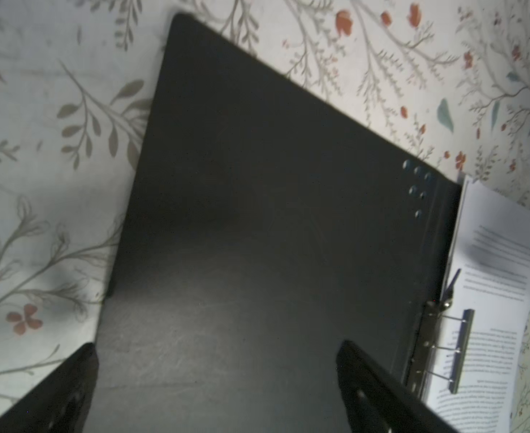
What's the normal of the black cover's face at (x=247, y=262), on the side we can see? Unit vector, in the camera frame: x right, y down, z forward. (0.56, 0.10, -0.82)
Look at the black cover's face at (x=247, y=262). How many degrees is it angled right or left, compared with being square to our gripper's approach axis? 23° right
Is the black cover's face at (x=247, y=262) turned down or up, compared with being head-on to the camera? down
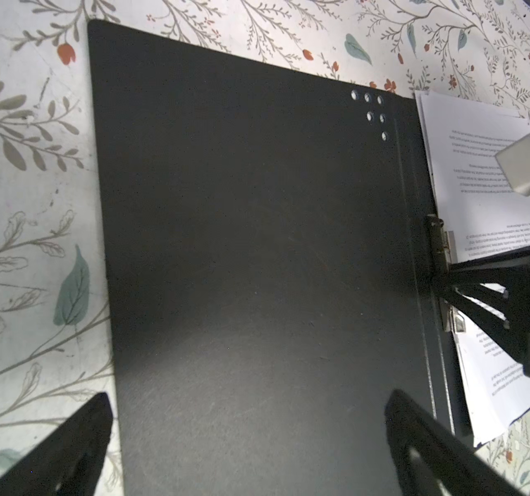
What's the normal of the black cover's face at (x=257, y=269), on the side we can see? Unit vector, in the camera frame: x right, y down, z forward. (0.48, -0.10, -0.87)
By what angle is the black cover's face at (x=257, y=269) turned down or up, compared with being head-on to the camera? 3° up
